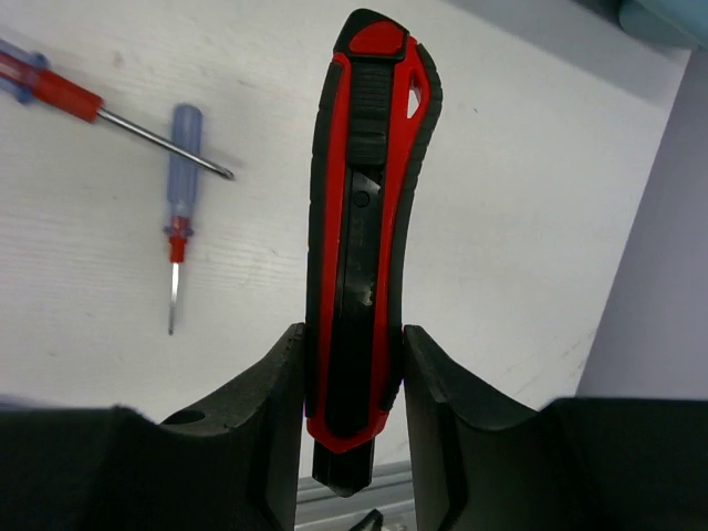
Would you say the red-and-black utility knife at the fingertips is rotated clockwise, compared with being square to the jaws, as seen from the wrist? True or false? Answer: true
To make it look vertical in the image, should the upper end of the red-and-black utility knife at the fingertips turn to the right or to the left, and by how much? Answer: turn it 6 deg left
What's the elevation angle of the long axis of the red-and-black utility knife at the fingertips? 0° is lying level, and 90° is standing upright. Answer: 8 deg
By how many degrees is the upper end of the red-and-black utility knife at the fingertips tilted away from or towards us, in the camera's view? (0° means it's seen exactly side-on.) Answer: 6 deg towards
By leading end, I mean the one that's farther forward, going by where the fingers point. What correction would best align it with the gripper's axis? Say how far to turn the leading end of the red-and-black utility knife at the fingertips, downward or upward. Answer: turn it 48 deg down
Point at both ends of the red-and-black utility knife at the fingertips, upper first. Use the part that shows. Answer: (383,11) and (335,494)
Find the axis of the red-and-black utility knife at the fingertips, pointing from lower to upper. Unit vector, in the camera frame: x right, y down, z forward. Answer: [0.10, -0.99, -0.10]
